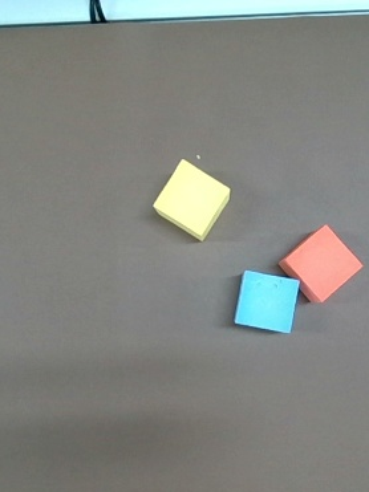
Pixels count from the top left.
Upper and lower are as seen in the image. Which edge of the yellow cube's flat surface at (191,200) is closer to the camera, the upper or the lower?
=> lower
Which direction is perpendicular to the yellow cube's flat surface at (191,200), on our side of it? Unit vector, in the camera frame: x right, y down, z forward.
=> x=-0.07, y=-0.10, z=-0.99
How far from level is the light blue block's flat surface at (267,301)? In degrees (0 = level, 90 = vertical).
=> 2°
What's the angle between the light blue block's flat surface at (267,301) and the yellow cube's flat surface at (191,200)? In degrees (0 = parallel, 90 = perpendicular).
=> 2°
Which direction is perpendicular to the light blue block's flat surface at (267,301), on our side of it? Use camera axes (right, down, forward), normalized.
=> x=-0.10, y=-0.10, z=-0.99
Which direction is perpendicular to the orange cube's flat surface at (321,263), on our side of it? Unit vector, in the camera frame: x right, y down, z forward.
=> x=-0.08, y=-0.09, z=-0.99
